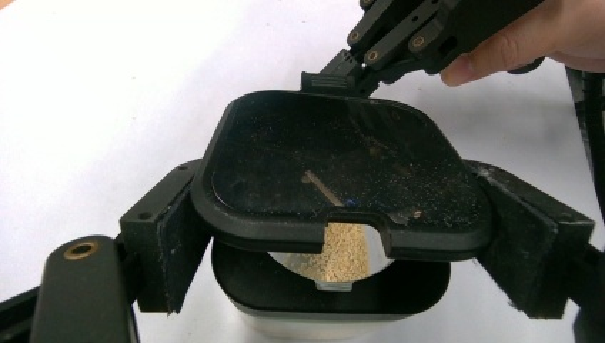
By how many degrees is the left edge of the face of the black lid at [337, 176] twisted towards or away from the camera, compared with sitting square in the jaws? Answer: 5 degrees towards
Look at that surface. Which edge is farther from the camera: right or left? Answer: right
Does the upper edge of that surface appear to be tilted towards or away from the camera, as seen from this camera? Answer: away
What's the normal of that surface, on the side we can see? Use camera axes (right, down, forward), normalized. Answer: [0.09, -0.69, -0.72]
